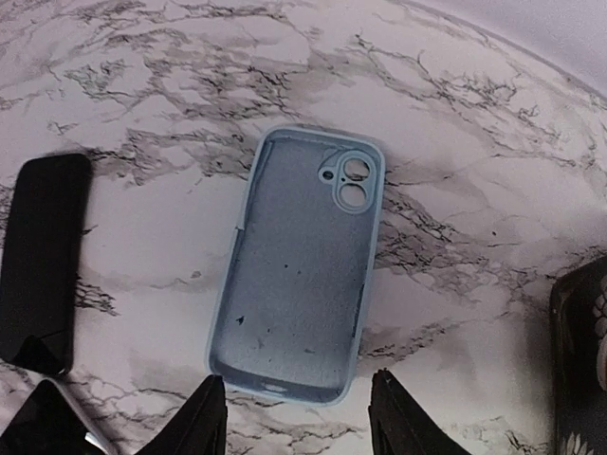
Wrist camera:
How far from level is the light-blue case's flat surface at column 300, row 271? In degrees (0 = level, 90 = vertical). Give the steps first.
Normal (right, down, forward): x=0.04, y=-0.27, z=-0.96
Up: x=0.04, y=-0.28, z=-0.96
Result: 0 degrees
